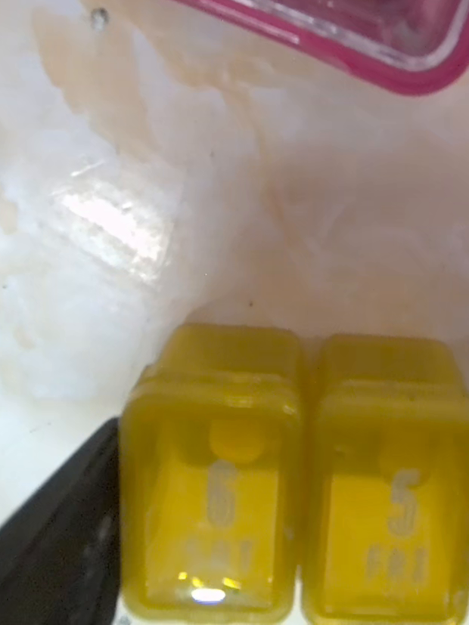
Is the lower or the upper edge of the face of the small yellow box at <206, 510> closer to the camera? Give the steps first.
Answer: Normal (right, down, forward): x=-0.18, y=0.34, z=-0.92
Result: upper
